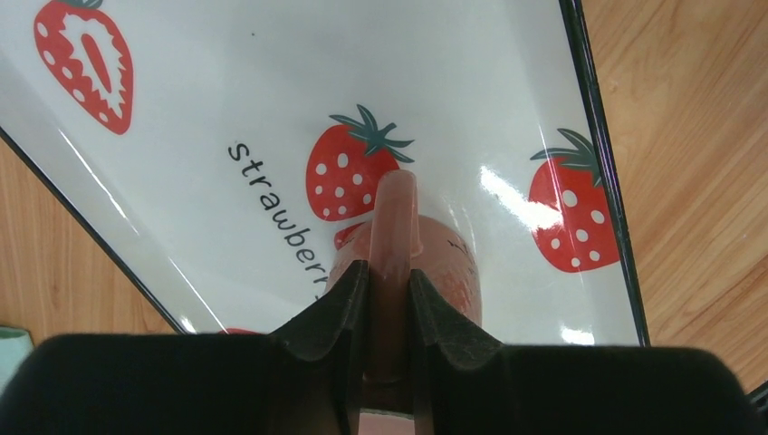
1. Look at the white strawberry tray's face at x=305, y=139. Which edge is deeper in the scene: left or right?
the left edge
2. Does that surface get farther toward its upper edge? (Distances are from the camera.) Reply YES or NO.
NO
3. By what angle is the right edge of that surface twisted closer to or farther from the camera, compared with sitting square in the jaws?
closer to the camera by 5 degrees
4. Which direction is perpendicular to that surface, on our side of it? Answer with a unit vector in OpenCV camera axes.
(-0.12, 0.47, -0.87)
